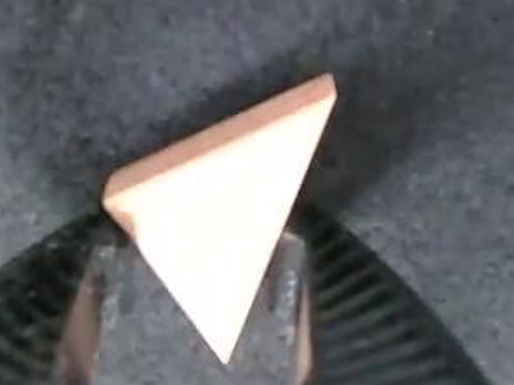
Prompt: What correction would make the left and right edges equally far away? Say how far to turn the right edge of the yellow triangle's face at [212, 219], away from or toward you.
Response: Turn it 4 deg toward me

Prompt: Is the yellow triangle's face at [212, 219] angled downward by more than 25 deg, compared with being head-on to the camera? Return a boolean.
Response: True

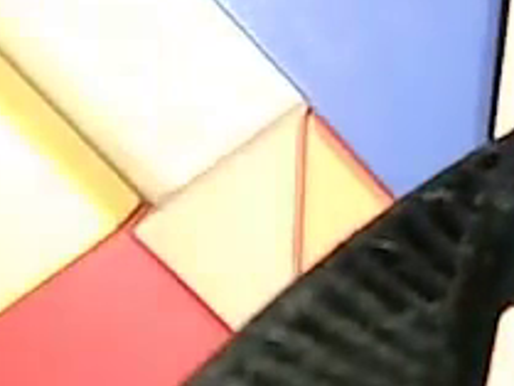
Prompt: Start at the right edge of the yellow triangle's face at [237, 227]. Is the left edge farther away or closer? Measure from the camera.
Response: Farther away

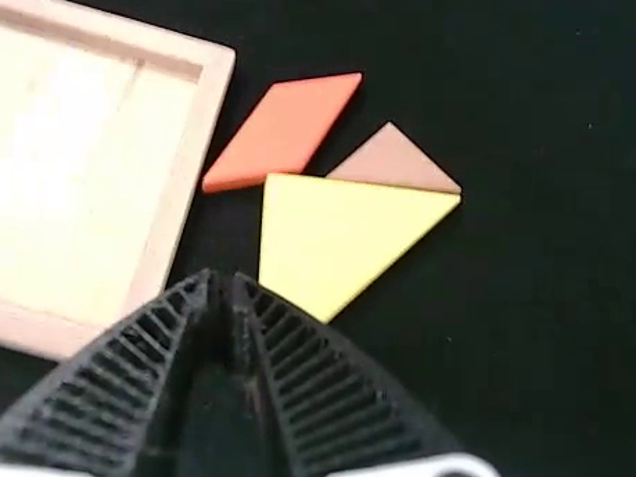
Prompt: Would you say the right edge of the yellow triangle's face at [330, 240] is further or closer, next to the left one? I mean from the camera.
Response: Further

